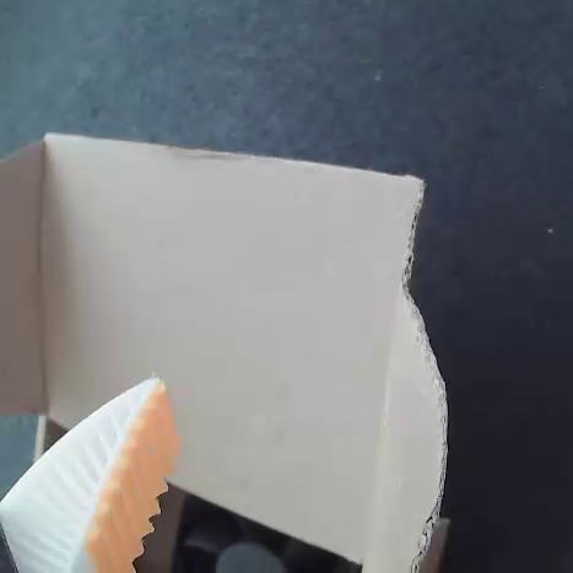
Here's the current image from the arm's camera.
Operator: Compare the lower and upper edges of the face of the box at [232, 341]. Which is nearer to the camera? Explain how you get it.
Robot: Normal (right, down, forward): [-0.52, 0.18, -0.83]
Result: Upper
